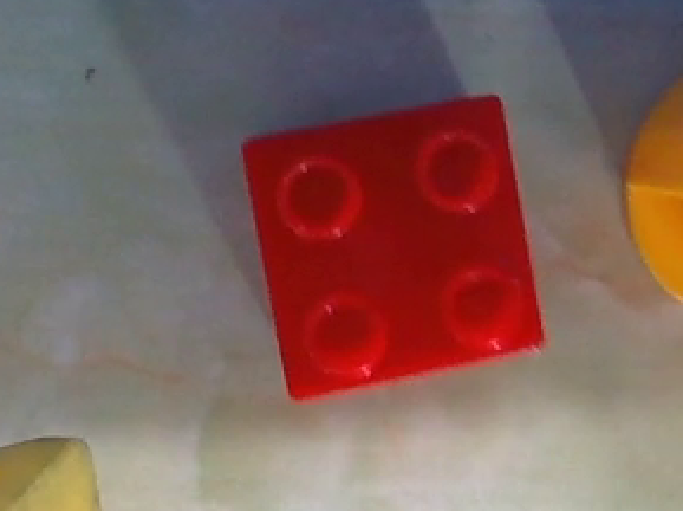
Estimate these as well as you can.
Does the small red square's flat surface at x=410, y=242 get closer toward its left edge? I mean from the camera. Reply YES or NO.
YES

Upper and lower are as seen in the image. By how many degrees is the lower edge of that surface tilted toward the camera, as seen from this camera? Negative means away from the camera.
-5

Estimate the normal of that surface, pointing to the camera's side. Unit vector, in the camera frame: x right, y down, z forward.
[0.09, 0.10, -0.99]

